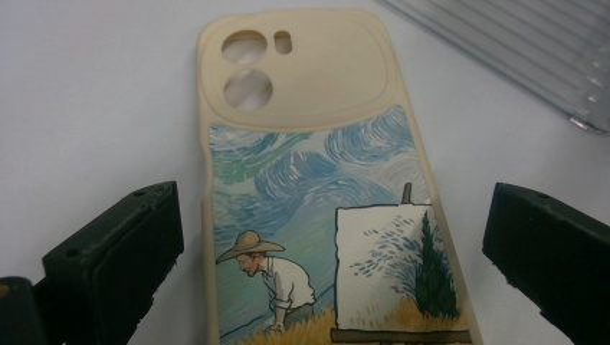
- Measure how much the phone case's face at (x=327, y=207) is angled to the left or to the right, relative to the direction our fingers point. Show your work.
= Normal (right, down, forward): (0.05, -0.37, -0.93)
Fingers: (0.00, -0.30, 0.95)
Result: right by 3°
